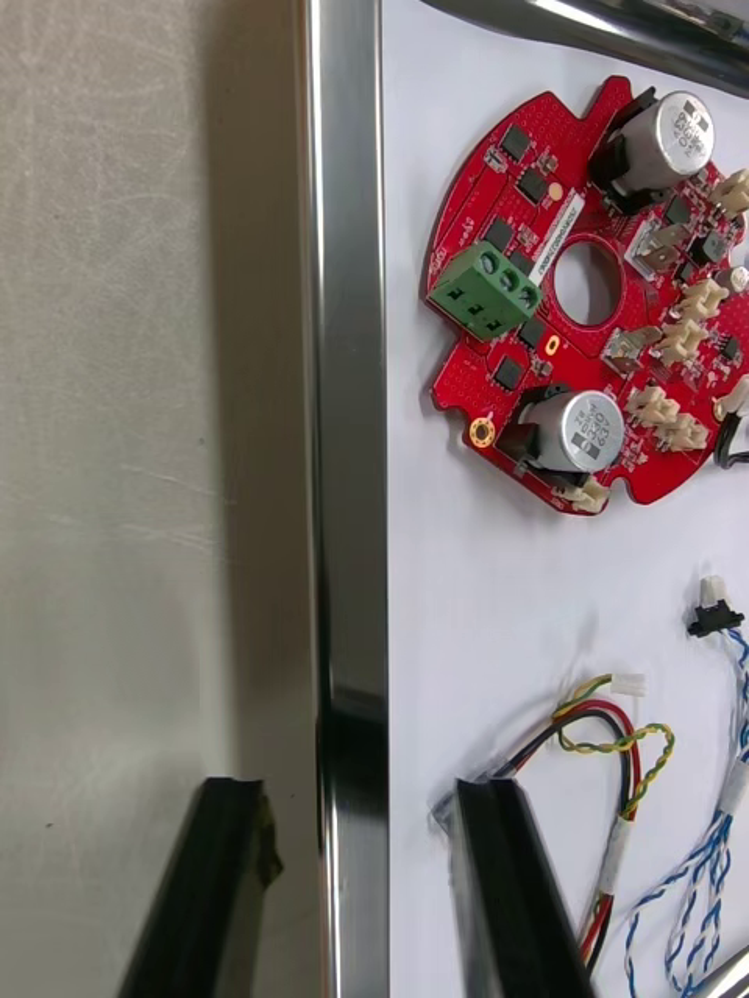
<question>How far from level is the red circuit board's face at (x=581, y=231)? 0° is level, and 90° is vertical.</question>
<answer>10 degrees.</answer>
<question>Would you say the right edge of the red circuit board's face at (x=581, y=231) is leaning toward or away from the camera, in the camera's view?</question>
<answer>Away.</answer>
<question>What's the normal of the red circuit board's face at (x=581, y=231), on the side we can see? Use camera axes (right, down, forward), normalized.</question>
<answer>x=0.37, y=0.10, z=-0.93</answer>
